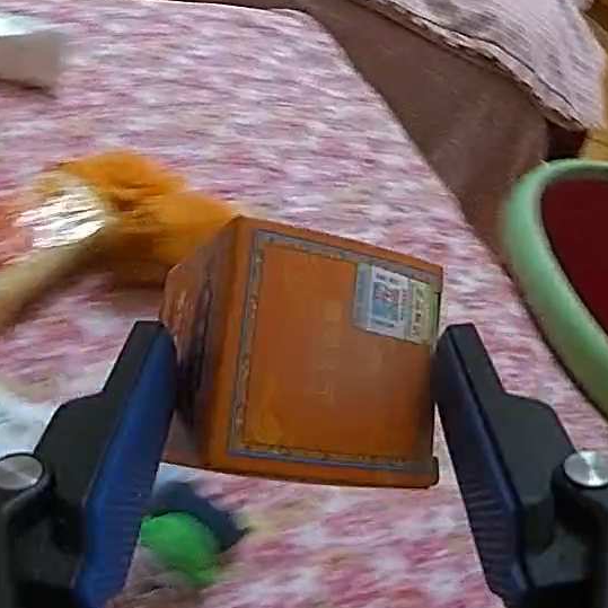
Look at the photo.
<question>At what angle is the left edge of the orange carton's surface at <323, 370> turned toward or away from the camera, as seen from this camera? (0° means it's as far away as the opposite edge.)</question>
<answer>Toward by 24 degrees.</answer>
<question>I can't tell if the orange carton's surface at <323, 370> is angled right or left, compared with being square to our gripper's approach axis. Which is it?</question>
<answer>Right.</answer>
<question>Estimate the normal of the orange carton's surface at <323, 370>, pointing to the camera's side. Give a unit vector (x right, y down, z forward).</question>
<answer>x=0.38, y=-0.11, z=-0.92</answer>
